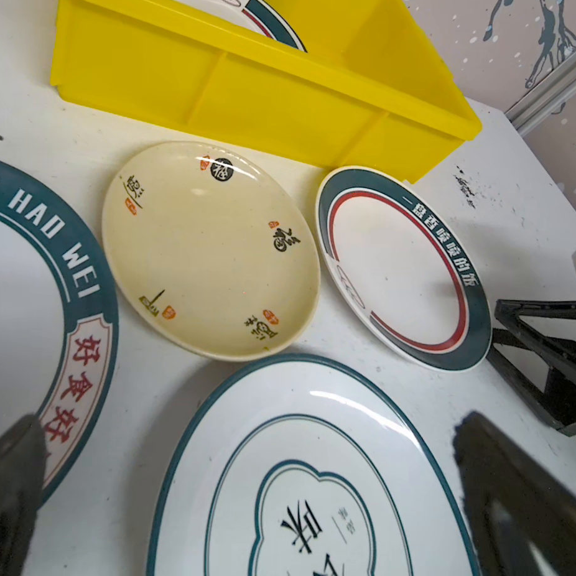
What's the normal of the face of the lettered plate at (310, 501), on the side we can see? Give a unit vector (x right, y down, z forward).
x=0.53, y=-0.43, z=-0.73
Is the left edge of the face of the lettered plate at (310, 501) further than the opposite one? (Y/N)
N
